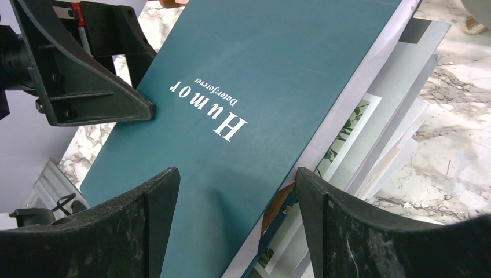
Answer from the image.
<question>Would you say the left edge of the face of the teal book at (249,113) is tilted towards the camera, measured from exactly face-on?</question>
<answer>no</answer>
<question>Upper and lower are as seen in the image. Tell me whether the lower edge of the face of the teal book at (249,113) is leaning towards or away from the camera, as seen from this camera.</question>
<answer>towards</answer>
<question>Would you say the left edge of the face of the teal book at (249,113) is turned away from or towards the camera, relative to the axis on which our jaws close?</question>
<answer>away</answer>
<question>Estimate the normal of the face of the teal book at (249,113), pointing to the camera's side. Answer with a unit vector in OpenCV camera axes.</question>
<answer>x=-0.47, y=-0.28, z=-0.84</answer>
